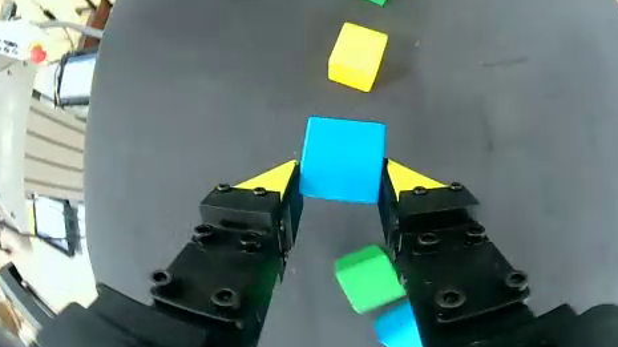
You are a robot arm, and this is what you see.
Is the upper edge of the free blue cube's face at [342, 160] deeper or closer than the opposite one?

Deeper.

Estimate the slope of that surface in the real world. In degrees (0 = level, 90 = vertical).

7 degrees.

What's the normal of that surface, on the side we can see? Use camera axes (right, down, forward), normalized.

(-0.13, -0.14, -0.98)

